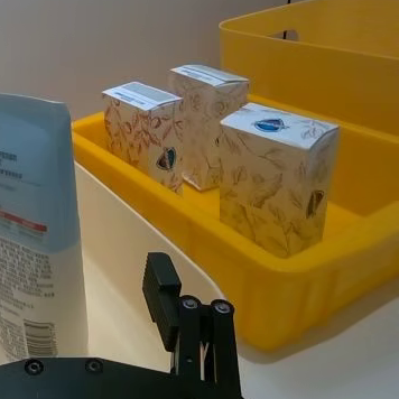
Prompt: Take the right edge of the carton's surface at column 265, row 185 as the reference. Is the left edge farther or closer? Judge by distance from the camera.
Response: farther

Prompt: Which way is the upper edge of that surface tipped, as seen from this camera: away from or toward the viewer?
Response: toward the viewer

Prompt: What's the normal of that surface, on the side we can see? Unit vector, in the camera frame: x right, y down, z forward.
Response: [-0.64, 0.47, -0.61]

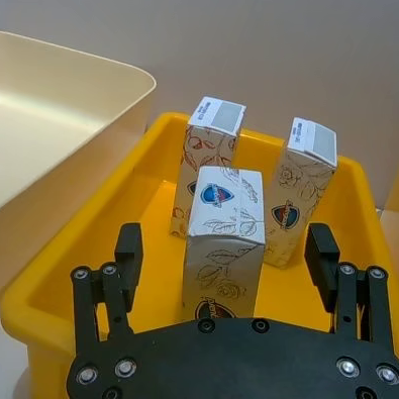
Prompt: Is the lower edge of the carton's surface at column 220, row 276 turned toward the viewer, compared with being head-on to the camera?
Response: no

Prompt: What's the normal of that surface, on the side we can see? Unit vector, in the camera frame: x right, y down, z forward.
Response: [-0.09, 0.56, -0.83]

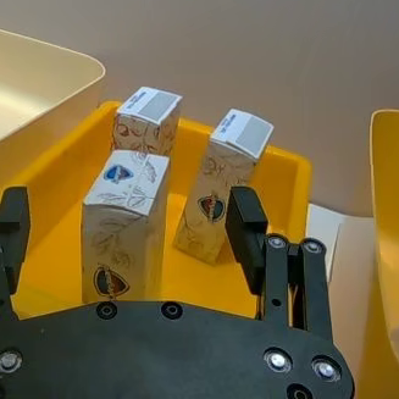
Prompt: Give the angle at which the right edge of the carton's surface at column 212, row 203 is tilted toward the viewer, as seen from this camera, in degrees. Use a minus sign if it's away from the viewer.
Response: 21

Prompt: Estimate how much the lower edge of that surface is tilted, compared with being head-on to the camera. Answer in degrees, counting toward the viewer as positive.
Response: -30

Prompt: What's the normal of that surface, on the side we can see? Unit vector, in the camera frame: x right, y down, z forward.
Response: [-0.34, 0.46, -0.82]

